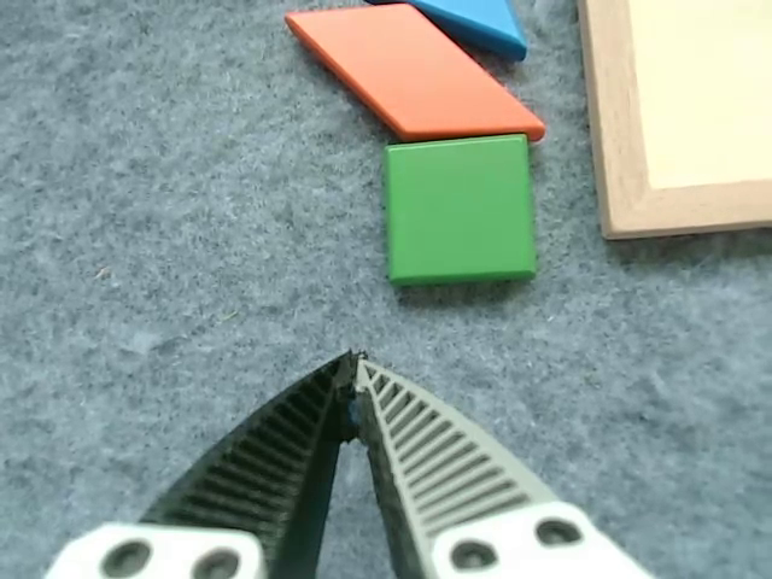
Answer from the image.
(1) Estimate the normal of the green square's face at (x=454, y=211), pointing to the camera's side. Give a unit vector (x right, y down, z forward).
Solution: (-0.16, -0.11, -0.98)
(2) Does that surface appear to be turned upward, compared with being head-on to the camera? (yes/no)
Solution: yes
